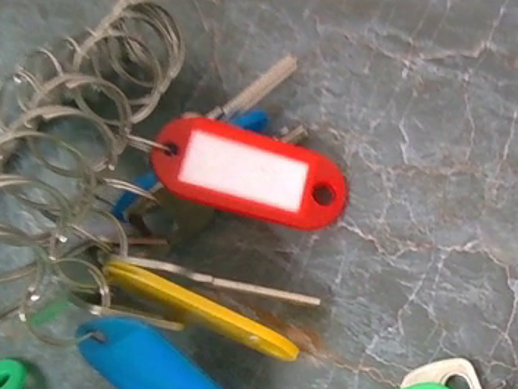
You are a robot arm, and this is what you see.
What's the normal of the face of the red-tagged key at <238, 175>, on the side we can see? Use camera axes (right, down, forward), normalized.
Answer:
x=-0.09, y=-0.09, z=-0.99
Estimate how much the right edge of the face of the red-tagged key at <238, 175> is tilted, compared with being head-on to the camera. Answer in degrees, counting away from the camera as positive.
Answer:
-7
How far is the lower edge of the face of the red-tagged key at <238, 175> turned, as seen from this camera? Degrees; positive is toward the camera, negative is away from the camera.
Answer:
7
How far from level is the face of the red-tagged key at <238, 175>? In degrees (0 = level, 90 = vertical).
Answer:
29°
